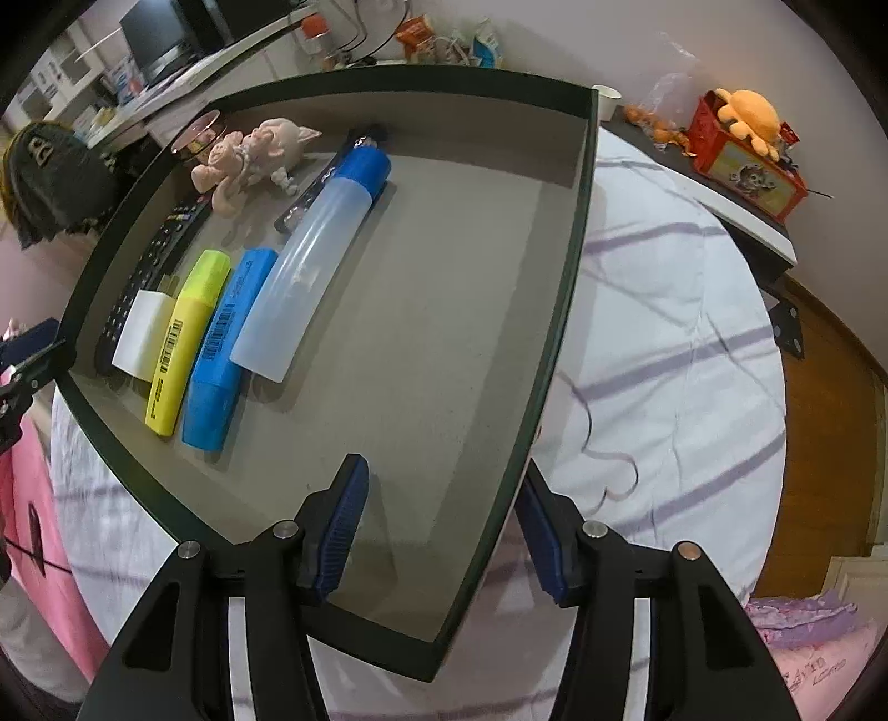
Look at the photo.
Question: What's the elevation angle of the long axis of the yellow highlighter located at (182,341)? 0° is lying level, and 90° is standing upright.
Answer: 5 degrees.

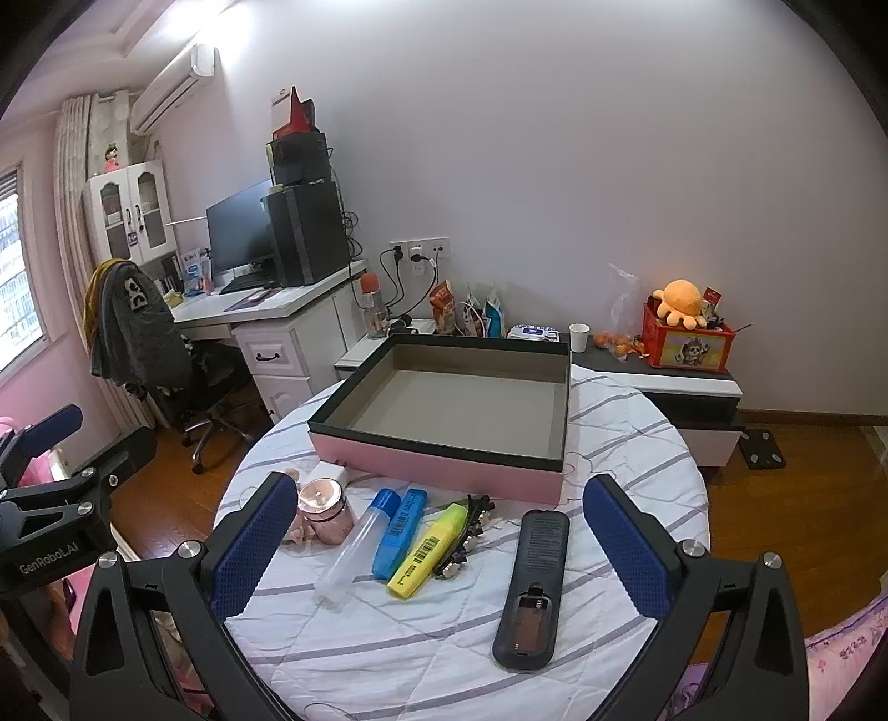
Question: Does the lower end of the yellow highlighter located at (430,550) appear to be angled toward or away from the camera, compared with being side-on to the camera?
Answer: Toward.

